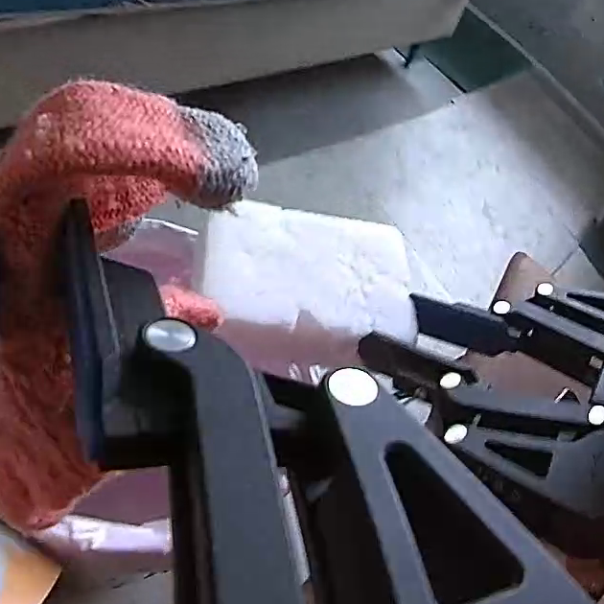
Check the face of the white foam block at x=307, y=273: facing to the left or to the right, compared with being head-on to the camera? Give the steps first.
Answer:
Normal (right, down, forward): (0.37, -0.54, -0.76)
Result: to the right
